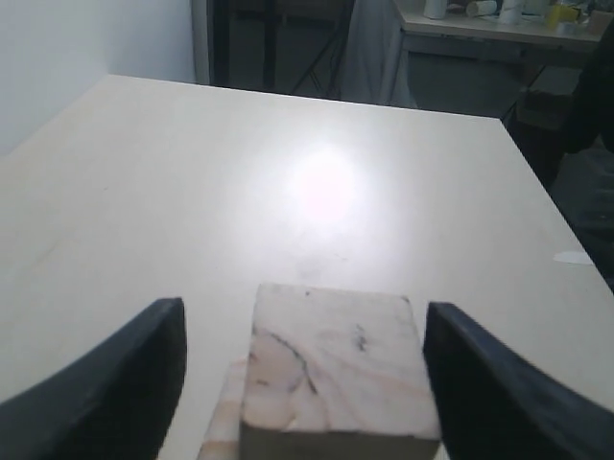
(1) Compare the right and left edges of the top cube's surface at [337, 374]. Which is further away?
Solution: Right.
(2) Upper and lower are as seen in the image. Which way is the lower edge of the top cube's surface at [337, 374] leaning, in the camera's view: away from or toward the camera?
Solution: Toward.
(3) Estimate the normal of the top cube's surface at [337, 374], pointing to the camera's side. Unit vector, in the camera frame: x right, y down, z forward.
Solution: [0.10, -0.79, -0.60]
